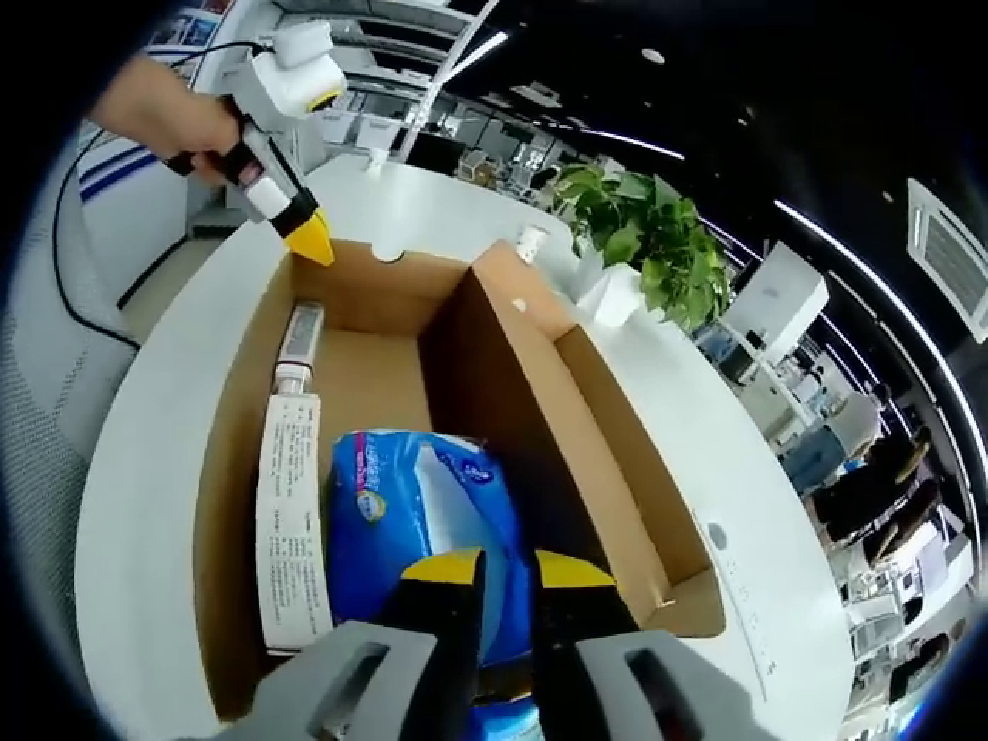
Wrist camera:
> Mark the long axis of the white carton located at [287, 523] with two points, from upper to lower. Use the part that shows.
[295, 391] and [302, 653]
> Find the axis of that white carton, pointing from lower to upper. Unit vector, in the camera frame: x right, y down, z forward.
[-0.28, -0.70, 0.66]
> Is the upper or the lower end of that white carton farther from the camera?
upper
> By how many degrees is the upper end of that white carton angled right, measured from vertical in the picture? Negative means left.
-1
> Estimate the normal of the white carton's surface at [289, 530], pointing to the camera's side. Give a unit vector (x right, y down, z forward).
[0.40, -0.71, -0.58]
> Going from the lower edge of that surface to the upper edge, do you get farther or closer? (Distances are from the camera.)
farther
